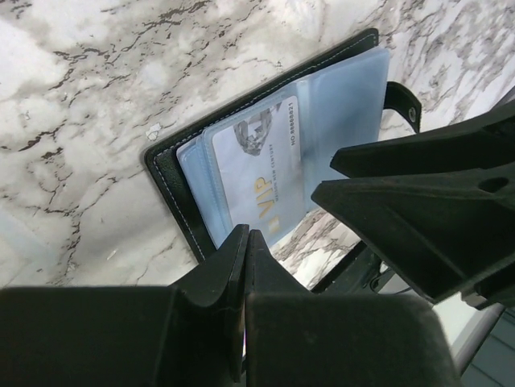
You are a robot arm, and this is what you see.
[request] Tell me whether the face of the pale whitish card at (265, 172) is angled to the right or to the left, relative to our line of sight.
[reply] To the right
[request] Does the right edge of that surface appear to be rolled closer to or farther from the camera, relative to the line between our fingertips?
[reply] Farther from the camera
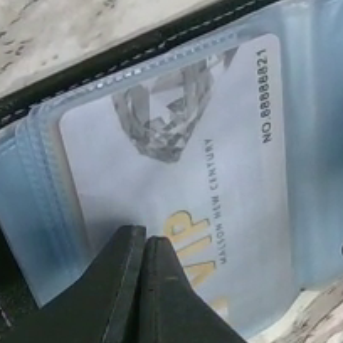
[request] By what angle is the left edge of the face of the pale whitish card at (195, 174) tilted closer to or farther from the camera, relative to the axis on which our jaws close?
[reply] 31 degrees closer to the camera
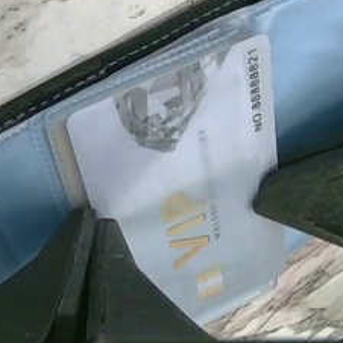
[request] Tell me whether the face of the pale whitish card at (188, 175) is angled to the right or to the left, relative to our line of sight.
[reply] To the right
